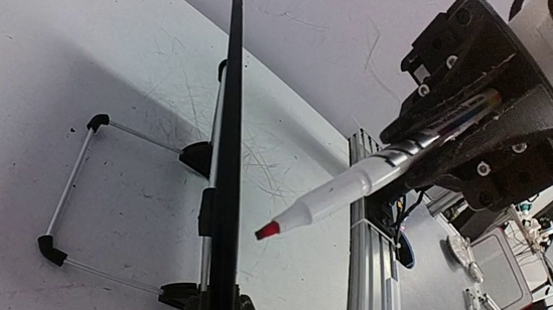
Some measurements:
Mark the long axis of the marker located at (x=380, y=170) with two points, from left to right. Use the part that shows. (x=256, y=236) and (x=498, y=92)
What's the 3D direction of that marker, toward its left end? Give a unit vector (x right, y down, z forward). (-0.88, 0.41, -0.26)
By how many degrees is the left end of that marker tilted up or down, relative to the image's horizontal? 31° down
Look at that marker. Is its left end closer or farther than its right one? closer
